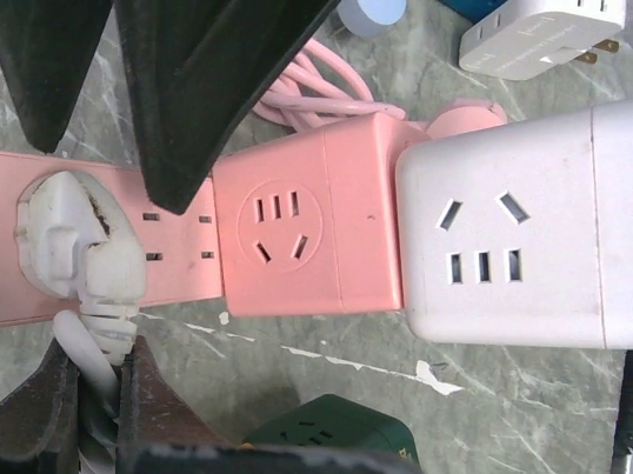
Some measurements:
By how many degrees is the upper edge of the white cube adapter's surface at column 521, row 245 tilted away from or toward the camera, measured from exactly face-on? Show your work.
Normal (right, down, forward): x=-0.48, y=0.02, z=-0.88
Result: toward the camera by 2°
